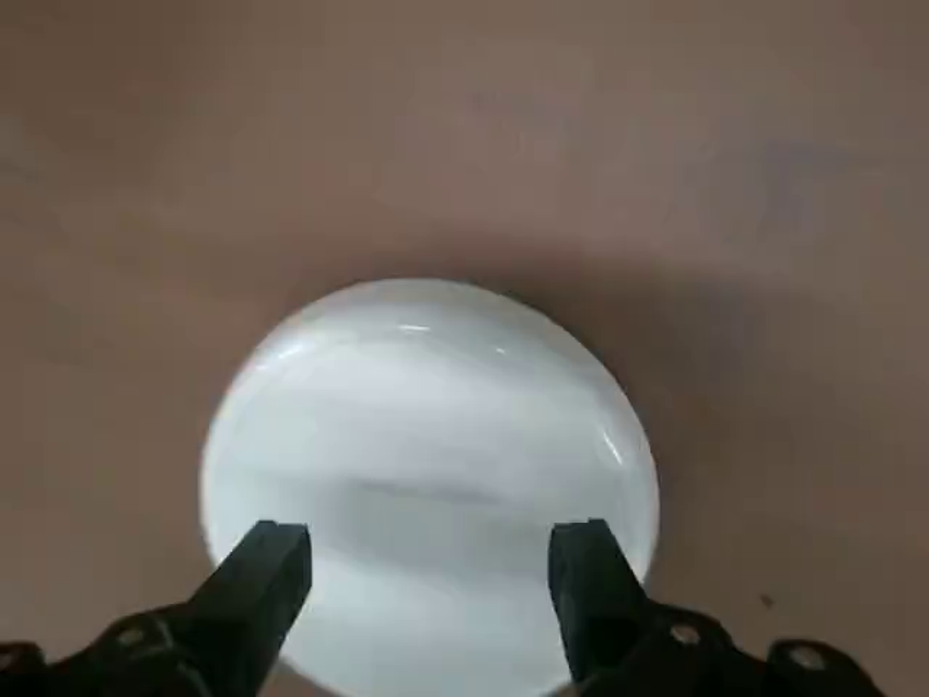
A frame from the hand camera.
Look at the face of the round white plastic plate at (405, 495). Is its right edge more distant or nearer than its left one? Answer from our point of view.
Nearer
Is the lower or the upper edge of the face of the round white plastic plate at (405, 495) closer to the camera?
Upper
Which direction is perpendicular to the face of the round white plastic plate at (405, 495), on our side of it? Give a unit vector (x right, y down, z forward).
[-0.17, 0.20, -0.96]
